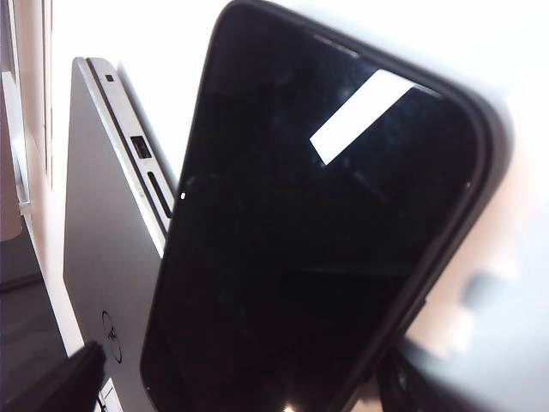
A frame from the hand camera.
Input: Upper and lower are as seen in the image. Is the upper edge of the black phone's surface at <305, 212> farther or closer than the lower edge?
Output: closer
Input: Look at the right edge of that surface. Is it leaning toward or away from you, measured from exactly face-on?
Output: toward me
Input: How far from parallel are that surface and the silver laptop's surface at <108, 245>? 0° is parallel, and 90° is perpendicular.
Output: 6 degrees
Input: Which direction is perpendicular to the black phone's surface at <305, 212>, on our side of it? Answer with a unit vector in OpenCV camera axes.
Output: (-0.75, 0.15, -0.65)
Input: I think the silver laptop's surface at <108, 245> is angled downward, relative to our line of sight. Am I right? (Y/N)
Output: Y
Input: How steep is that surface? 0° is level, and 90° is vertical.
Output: 1 degree
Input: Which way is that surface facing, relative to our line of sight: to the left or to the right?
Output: to the left
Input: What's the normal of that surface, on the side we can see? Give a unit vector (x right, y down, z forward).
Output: (-0.78, 0.21, -0.59)
